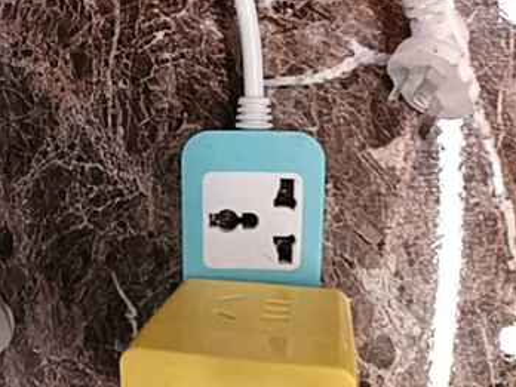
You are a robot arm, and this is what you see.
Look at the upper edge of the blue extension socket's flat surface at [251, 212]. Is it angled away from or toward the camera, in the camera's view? Toward
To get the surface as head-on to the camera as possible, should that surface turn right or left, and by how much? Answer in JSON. {"turn": "right", "degrees": 1}
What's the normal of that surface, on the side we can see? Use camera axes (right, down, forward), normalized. [0.00, 0.12, -0.99]
